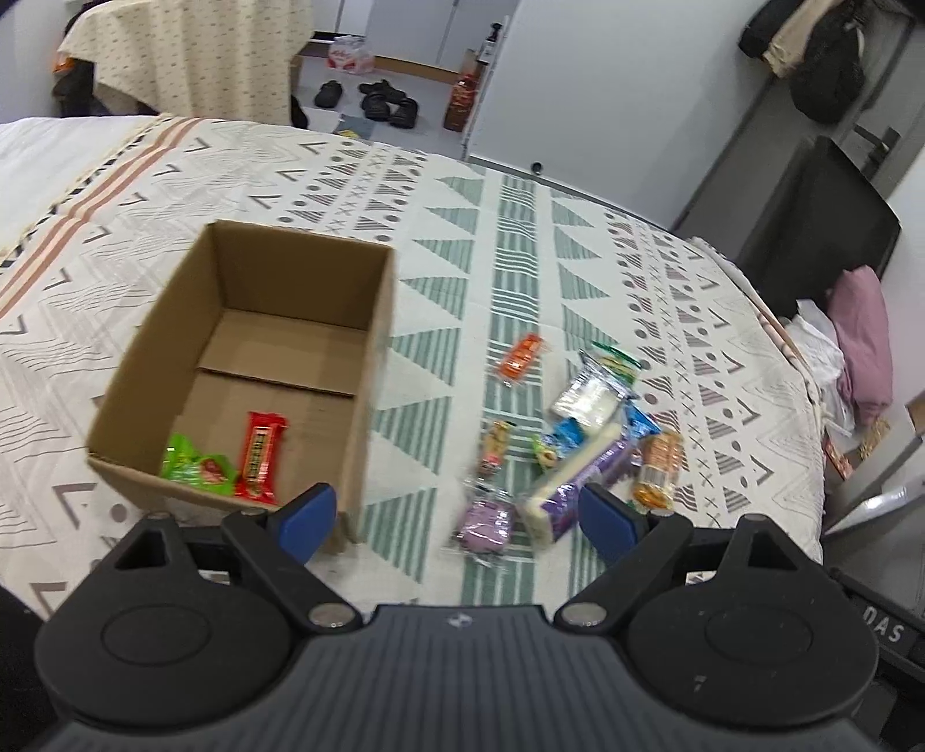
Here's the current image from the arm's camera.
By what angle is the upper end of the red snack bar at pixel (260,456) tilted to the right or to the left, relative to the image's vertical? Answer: Right by 11°.
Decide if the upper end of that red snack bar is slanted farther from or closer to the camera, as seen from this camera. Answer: Farther.
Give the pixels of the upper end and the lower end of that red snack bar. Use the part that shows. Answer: (270,412) and (252,501)
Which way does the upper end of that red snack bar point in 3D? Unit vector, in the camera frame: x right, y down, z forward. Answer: [-0.01, -0.83, 0.56]
